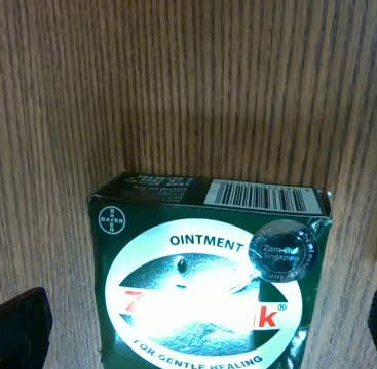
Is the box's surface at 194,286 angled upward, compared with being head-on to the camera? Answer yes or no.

no

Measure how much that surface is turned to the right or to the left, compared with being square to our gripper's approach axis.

7 degrees to the left

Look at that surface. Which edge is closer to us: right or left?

the right edge

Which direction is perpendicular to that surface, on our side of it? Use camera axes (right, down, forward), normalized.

(-0.22, 0.30, -0.93)

